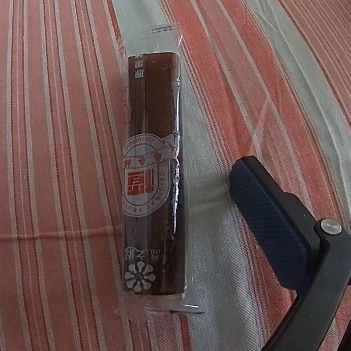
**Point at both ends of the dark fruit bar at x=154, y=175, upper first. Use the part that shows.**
x=152, y=53 and x=150, y=295

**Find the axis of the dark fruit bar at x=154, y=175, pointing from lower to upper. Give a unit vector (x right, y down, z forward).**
[-0.04, -0.96, 0.27]

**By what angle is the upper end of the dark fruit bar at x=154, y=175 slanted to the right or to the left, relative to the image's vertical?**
0 deg

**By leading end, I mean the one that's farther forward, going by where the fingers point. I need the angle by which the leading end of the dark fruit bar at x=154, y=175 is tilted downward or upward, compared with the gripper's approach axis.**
40 deg up

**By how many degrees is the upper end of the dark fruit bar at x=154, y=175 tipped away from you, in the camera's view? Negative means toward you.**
18

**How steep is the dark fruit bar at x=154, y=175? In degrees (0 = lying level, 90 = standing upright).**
1 deg

